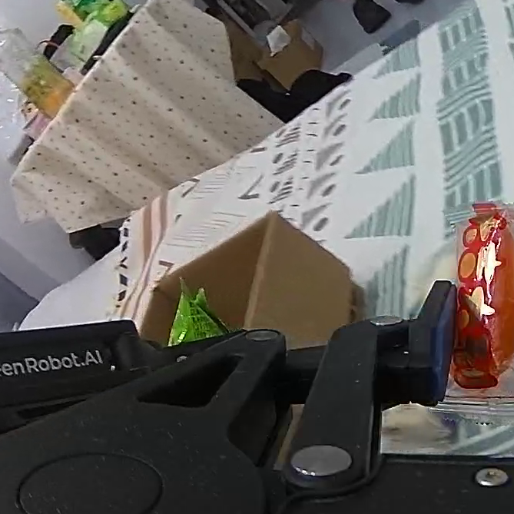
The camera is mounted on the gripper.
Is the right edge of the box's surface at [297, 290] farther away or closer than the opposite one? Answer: Farther away.
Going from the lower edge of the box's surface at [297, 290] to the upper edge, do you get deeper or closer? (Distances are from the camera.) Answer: Deeper.
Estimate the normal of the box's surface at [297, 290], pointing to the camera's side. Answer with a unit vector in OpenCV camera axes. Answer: x=0.62, y=-0.43, z=-0.65
